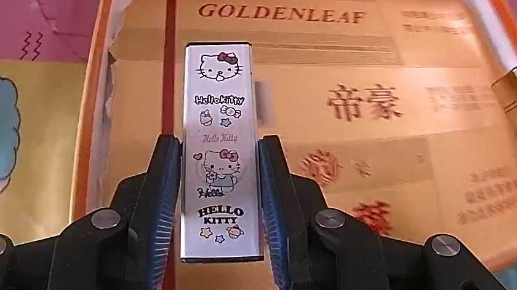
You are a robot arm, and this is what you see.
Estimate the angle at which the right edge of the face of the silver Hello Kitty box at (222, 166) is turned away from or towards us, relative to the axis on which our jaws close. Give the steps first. Normal (right, down, forward): (0.10, -0.30, -0.95)
Line between the fingertips: (0.99, -0.01, 0.11)
Result: 0°
